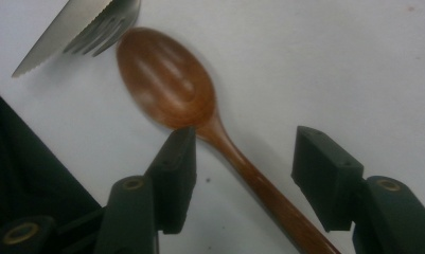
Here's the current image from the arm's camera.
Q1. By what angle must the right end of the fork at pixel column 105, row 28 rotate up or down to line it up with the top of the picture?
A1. turn it down by 32°

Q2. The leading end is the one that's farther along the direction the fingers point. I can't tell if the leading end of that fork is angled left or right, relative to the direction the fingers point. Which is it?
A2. right

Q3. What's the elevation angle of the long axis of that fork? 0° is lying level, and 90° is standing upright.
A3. 8°

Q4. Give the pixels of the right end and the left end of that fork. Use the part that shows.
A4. column 143, row 5 and column 65, row 54

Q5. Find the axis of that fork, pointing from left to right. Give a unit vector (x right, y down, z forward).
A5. x=0.76, y=-0.63, z=0.16

